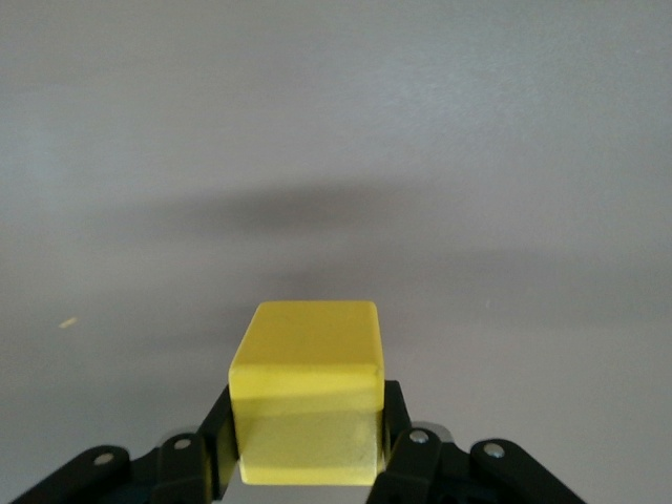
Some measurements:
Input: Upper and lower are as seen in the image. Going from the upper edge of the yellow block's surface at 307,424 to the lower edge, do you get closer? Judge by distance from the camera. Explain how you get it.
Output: Normal (right, down, forward): x=-0.06, y=0.26, z=-0.96
Result: no
